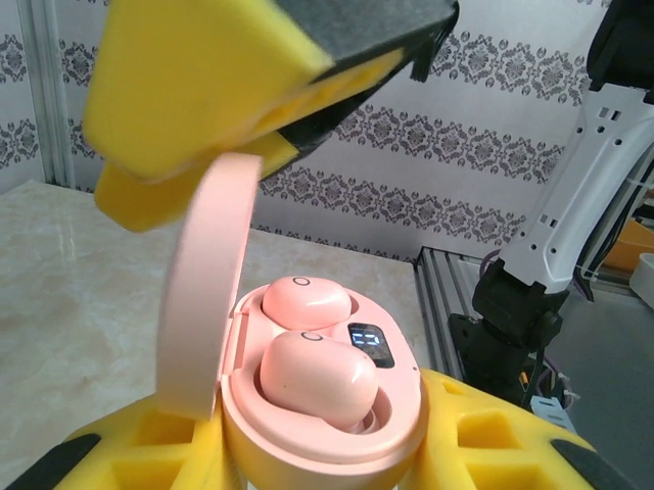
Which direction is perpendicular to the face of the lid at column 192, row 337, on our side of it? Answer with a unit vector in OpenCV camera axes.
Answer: (0.08, 0.35, -0.93)
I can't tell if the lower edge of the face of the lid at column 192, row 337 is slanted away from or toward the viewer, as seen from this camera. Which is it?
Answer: away
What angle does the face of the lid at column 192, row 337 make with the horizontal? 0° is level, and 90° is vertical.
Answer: 81 degrees
